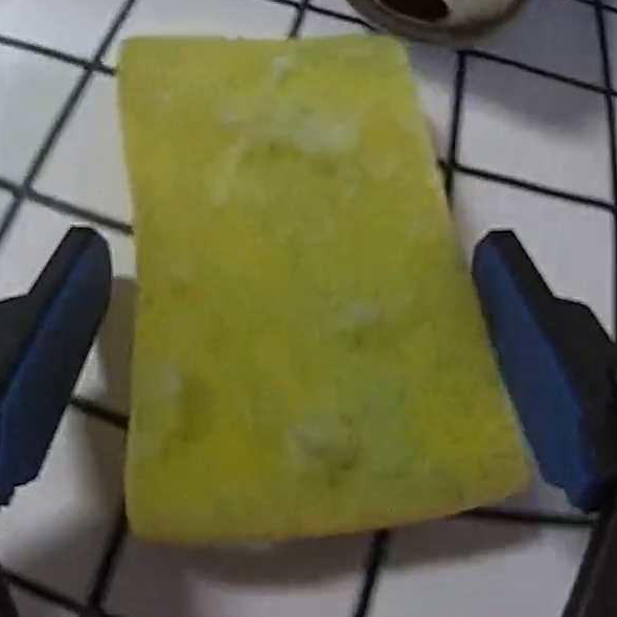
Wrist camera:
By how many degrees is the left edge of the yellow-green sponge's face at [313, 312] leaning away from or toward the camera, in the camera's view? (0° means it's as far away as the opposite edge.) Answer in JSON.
{"direction": "toward", "degrees": 6}
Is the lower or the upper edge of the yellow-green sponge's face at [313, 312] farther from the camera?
the upper edge
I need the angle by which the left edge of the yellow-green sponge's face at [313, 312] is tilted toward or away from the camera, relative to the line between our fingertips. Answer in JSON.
{"direction": "toward", "degrees": 3}
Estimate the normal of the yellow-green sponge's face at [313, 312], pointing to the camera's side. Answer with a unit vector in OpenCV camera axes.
(0.10, -0.28, -0.96)
